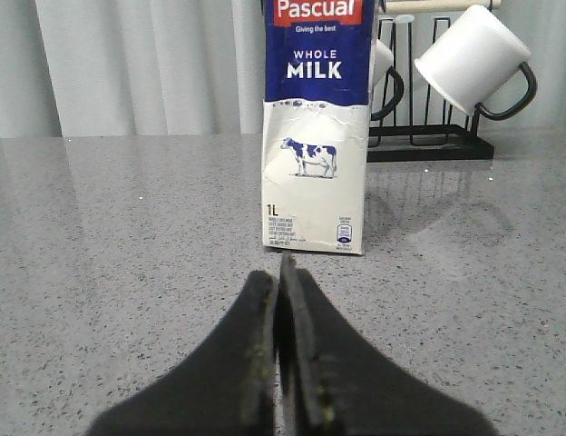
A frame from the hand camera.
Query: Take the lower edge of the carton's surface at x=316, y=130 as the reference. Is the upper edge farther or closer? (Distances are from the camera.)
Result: Closer
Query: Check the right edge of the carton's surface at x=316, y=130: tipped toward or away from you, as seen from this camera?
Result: Toward me
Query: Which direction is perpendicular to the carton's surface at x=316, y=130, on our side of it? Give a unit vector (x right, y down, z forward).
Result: [-0.22, 0.37, -0.90]
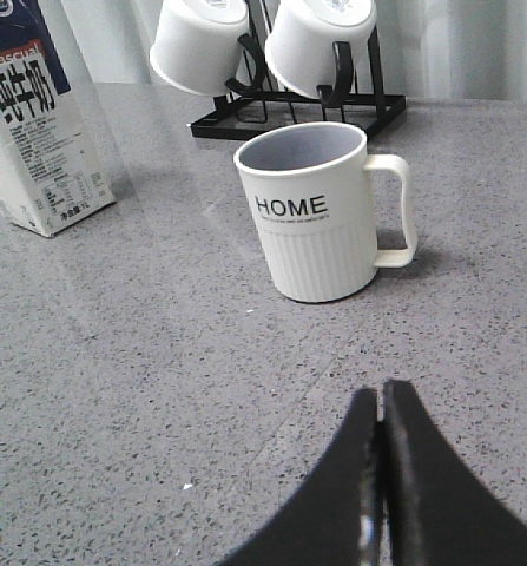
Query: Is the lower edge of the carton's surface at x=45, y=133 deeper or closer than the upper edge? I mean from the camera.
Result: Deeper
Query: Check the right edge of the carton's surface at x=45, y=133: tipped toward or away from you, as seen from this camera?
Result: Away from me
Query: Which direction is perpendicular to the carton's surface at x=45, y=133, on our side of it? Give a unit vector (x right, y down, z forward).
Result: [0.70, 0.34, -0.63]
